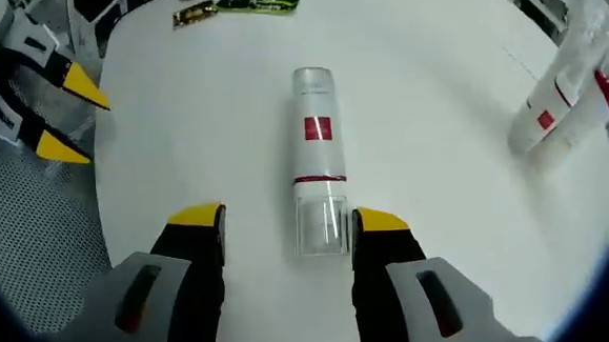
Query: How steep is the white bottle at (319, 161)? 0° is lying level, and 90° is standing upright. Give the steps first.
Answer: Ends: upper (312, 67); lower (323, 255)
Axis, lower to upper (right, down, forward): (-0.03, -0.95, 0.30)
Up: (0.05, -0.35, -0.94)
Result: 3 degrees
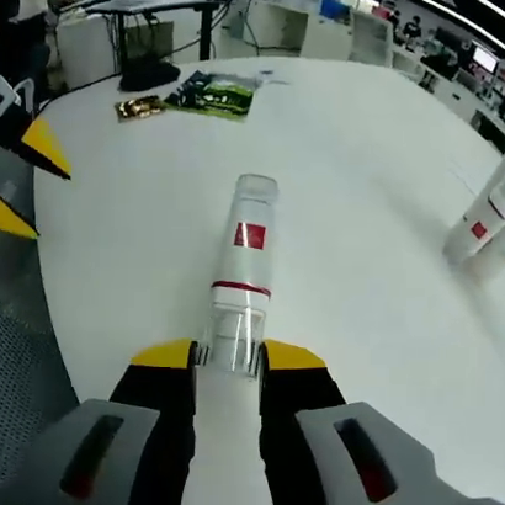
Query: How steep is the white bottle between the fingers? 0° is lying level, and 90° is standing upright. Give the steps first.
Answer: Ends: upper (255, 174); lower (228, 372)
Axis, lower to upper (right, down, forward): (0.09, -0.84, 0.53)
Up: (0.18, -0.51, -0.84)
Result: 0 degrees
